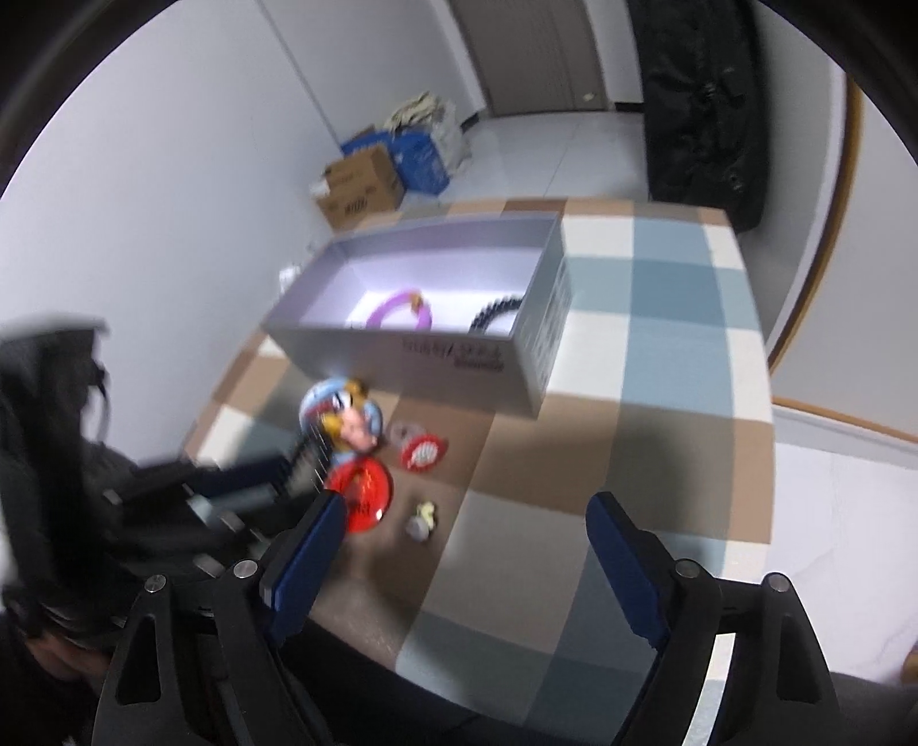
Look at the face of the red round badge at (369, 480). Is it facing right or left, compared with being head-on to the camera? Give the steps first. Normal (right, down, forward): [-0.27, -0.57, -0.78]
Result: Left
